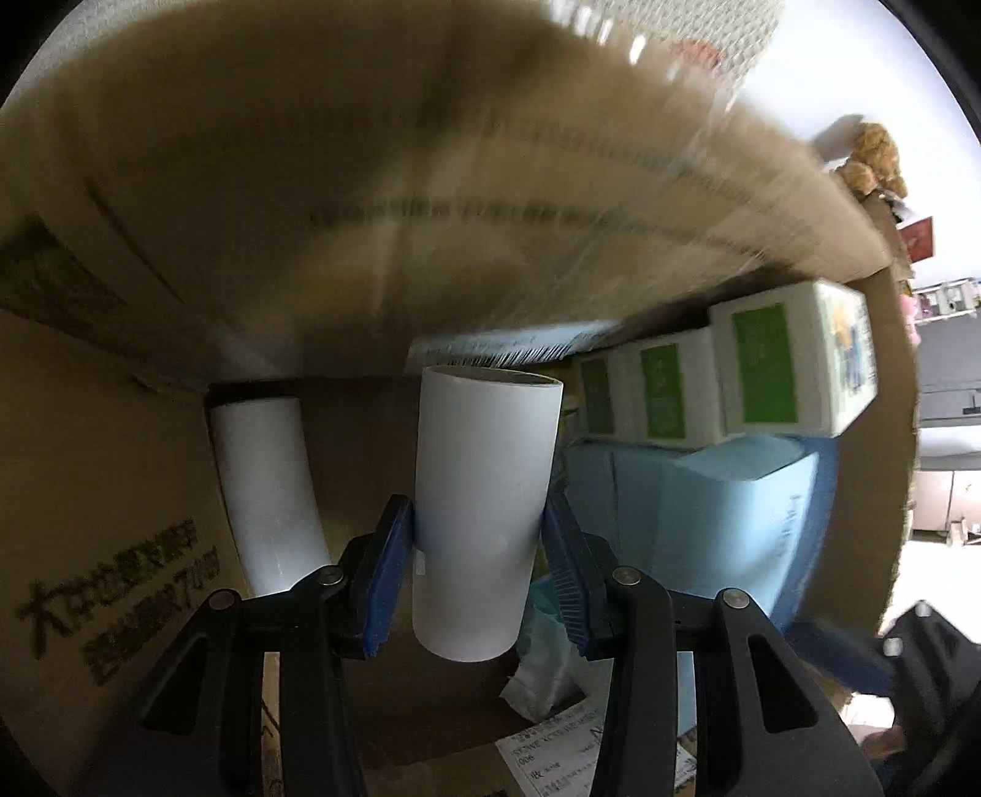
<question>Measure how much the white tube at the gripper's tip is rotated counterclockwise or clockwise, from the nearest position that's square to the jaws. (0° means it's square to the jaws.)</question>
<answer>5 deg clockwise.</answer>
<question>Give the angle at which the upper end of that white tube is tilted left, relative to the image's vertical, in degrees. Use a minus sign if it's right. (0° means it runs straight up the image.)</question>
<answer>-6</answer>
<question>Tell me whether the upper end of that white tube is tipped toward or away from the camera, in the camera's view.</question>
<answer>Toward the camera.</answer>
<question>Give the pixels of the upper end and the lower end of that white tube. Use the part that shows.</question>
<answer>x=492, y=368 and x=464, y=662</answer>
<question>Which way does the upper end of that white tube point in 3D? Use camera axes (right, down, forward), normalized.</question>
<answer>(0.09, -0.98, -0.15)</answer>
